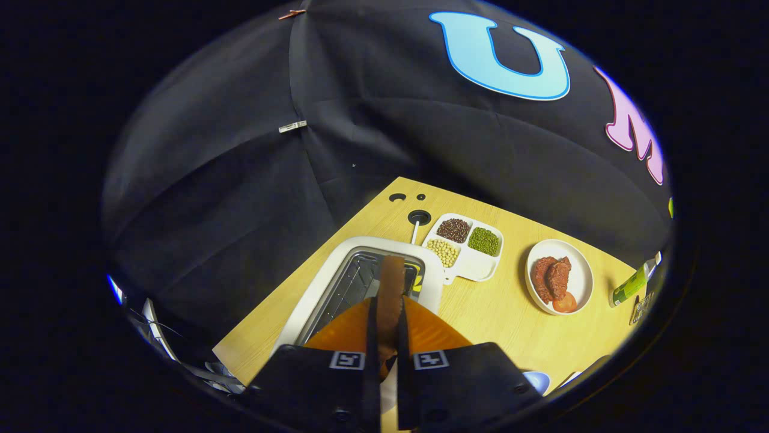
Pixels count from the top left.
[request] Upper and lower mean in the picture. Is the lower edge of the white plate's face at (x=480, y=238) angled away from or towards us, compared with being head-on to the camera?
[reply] towards us
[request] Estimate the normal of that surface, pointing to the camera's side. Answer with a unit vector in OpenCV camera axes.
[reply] (-0.08, -0.71, -0.70)
